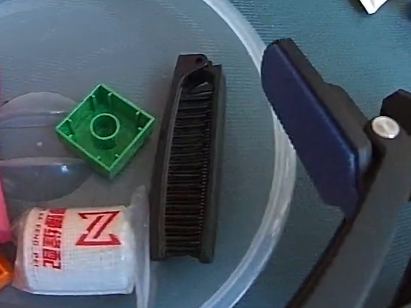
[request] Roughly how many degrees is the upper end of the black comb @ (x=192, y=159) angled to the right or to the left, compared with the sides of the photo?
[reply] right by 7°
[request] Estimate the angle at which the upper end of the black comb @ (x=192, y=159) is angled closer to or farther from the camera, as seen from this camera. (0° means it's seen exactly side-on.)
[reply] farther by 19°
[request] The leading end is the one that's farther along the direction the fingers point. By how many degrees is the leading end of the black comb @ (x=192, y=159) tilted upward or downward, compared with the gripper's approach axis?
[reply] up by 26°
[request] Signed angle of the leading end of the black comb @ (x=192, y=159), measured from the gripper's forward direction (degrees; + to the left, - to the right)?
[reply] -14
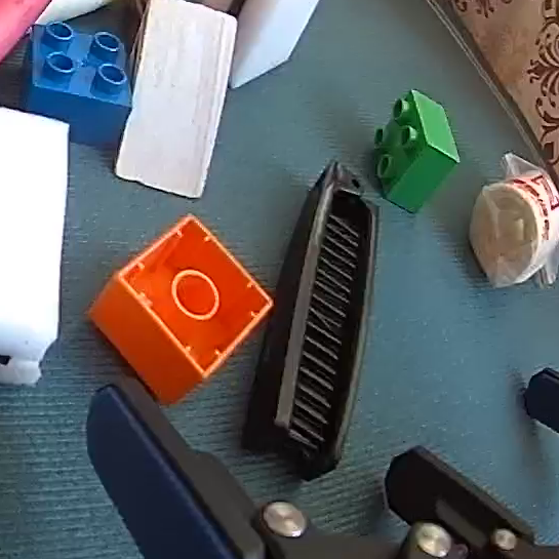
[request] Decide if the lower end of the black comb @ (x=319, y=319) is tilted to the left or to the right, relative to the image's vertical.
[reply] left
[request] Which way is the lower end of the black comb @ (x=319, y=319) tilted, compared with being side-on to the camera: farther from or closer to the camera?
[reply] closer
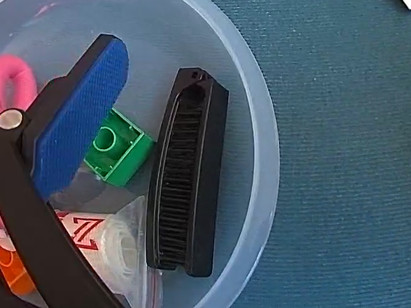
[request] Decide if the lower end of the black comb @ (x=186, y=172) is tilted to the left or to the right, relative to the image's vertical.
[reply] left
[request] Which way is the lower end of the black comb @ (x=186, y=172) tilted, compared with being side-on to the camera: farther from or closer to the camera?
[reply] closer
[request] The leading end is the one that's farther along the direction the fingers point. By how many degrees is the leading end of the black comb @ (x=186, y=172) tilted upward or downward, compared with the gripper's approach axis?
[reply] up by 26°
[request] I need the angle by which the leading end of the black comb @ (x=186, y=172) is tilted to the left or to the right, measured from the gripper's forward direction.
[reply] right by 3°
